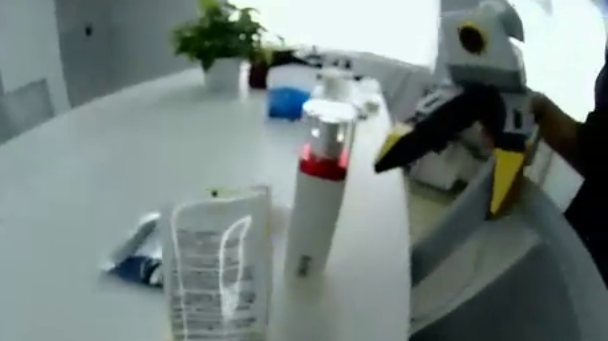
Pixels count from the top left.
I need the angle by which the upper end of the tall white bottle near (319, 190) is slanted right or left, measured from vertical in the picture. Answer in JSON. {"direction": "right", "degrees": 11}
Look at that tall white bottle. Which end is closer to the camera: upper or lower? the upper end
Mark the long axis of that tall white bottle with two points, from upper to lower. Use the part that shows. (332, 100) and (298, 279)
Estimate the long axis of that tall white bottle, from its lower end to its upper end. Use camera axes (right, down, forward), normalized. [0.14, -0.91, -0.40]
